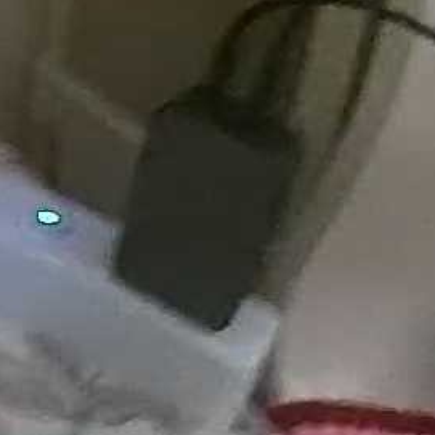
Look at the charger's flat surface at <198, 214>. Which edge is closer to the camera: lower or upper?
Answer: Upper
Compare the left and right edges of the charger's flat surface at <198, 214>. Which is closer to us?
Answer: Right
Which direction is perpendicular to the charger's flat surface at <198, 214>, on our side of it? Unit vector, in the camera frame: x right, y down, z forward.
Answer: x=-0.26, y=0.36, z=-0.90
